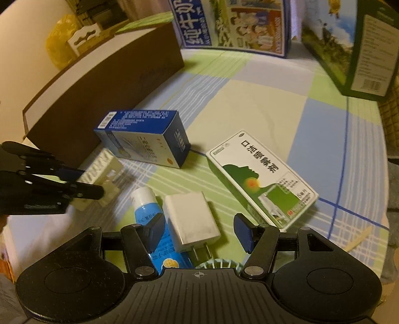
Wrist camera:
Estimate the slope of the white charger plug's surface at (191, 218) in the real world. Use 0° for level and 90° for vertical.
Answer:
24°
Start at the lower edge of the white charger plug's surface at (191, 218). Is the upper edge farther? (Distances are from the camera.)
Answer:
Yes
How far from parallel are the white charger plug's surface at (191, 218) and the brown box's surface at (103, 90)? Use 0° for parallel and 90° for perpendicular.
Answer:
78°
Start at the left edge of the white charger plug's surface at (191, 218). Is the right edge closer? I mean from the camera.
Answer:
No
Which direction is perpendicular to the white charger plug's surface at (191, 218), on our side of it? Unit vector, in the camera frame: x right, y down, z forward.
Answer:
(0.18, -0.67, -0.72)
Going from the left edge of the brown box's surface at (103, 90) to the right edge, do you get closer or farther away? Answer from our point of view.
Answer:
Farther away
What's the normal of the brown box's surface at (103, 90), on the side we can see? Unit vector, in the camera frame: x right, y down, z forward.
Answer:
(0.79, 0.40, -0.47)
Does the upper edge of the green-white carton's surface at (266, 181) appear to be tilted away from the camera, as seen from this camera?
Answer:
Yes
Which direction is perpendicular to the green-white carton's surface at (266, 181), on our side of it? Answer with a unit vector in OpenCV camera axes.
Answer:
(-0.22, -0.55, -0.81)
